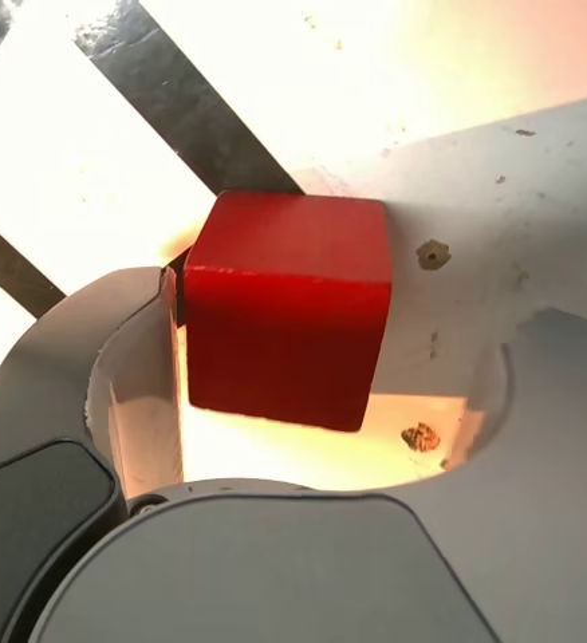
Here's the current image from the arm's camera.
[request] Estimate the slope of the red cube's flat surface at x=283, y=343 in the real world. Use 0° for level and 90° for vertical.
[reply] 4 degrees
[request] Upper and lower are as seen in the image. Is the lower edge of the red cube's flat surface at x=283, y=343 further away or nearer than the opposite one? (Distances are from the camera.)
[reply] further away
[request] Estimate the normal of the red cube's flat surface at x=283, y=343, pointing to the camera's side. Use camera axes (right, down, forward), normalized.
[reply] [-0.10, 0.51, -0.85]
